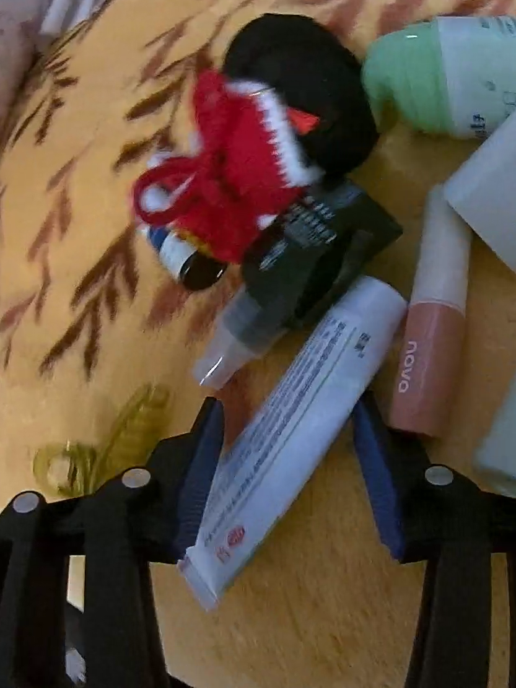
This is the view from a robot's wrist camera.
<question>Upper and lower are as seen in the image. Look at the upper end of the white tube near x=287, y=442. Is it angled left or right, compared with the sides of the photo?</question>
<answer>right</answer>
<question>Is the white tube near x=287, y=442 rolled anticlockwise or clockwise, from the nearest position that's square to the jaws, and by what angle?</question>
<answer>34° clockwise</answer>
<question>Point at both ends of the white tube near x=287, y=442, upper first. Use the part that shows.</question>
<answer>x=383, y=282 and x=183, y=594</answer>
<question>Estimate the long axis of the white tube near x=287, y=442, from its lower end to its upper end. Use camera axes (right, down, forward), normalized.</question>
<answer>[0.53, -0.84, 0.07]</answer>
